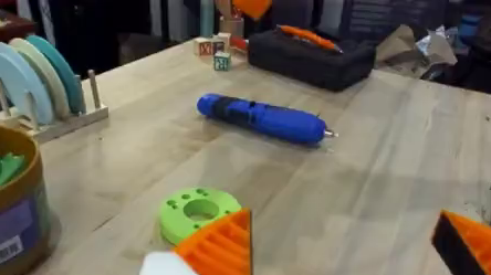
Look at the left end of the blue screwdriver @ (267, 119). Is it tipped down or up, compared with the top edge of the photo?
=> up
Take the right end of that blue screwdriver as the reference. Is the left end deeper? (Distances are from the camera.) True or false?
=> true
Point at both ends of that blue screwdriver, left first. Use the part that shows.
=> (197, 101) and (336, 137)
